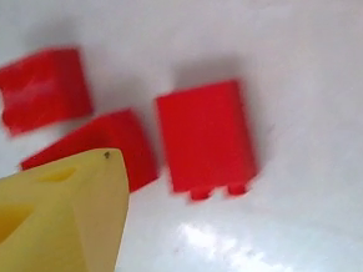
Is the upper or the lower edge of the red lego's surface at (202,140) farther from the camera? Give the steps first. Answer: Normal (right, down, forward): (-0.47, 0.17, -0.87)
Result: The lower edge.
